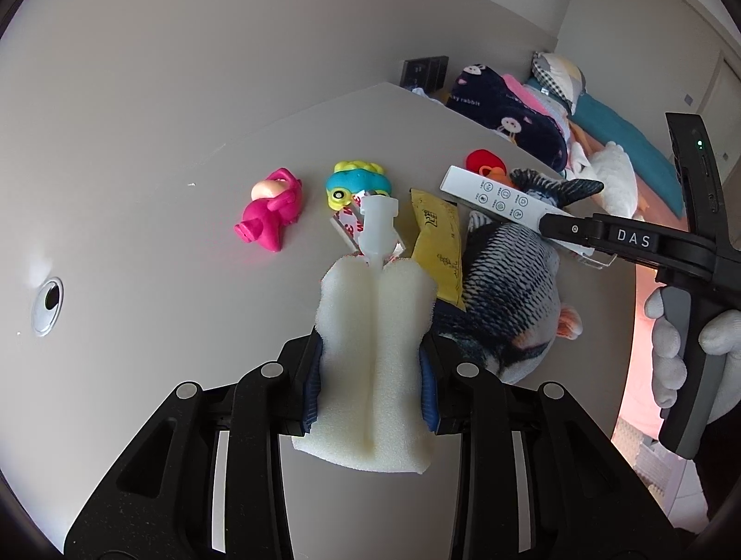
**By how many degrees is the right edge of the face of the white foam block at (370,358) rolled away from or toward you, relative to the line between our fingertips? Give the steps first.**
Normal (right, down, forward): [0.09, -0.45, -0.89]
Line between the fingertips: [1.00, 0.01, 0.01]
Result: away by 4°

